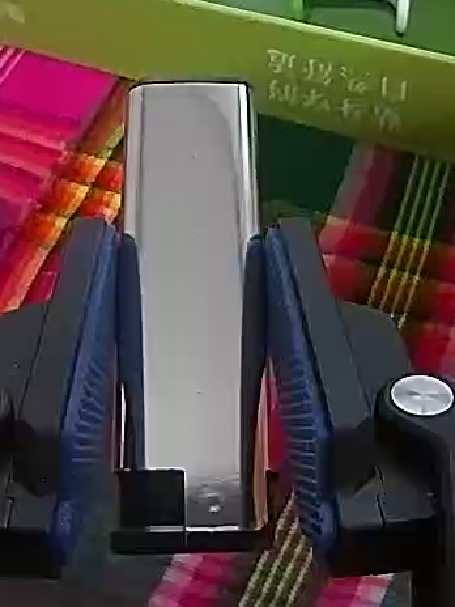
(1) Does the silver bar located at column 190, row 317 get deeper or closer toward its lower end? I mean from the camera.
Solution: Closer
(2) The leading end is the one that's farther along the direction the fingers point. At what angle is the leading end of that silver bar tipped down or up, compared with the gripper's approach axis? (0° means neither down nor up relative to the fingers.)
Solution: 39° up
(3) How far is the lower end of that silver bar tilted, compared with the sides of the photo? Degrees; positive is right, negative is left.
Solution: -1
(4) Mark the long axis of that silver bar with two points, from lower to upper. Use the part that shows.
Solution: column 187, row 550 and column 192, row 83
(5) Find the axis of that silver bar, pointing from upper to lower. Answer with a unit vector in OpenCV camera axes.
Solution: x=0.01, y=0.95, z=-0.31
